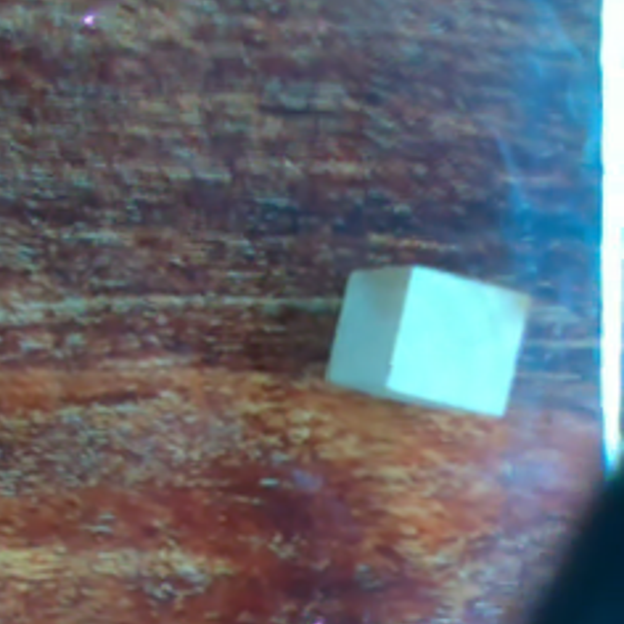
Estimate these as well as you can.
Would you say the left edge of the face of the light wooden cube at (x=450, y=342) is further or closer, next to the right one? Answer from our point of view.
Closer.
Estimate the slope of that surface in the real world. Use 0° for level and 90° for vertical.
2 deg.
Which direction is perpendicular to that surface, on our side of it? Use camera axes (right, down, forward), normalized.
[0.43, 0.03, -0.90]
